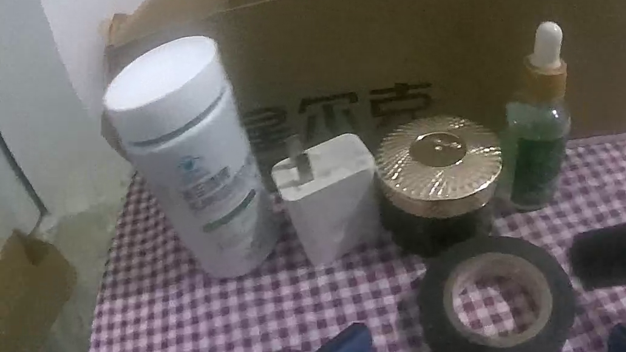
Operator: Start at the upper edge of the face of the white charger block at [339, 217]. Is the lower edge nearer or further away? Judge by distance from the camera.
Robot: further away
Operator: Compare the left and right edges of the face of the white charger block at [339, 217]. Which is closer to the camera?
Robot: left
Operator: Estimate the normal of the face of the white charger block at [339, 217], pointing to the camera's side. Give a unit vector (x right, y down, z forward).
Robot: [0.32, 0.56, -0.77]
